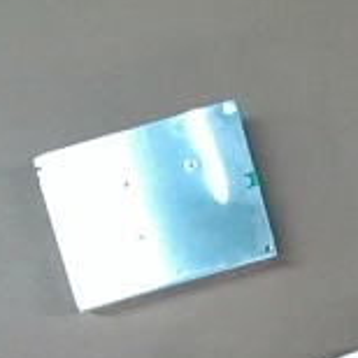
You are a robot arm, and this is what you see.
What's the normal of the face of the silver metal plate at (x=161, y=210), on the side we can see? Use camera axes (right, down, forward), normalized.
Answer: x=-0.06, y=-0.15, z=-0.99
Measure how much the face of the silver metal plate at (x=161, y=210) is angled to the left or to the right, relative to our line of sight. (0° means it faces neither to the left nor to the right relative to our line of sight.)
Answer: 4° left
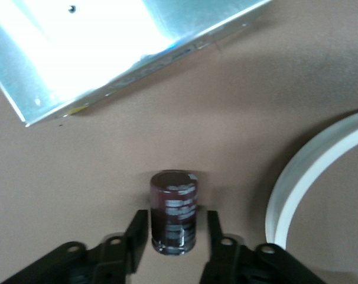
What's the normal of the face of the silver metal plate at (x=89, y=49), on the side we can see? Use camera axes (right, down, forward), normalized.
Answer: x=-0.09, y=0.28, z=-0.96
